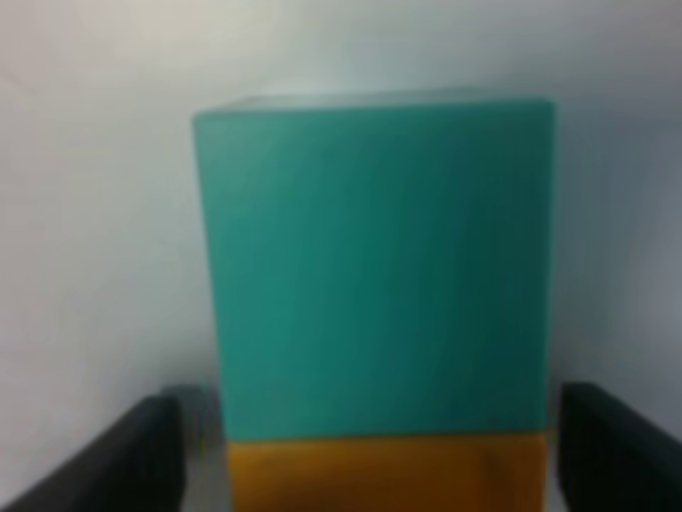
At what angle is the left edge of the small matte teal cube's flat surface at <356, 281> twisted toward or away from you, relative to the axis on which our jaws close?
toward by 1 deg
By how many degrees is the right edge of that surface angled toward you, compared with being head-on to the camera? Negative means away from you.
-3
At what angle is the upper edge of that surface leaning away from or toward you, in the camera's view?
toward by 17 deg
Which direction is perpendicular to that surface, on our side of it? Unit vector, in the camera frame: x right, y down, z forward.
(0.03, 0.26, -0.97)
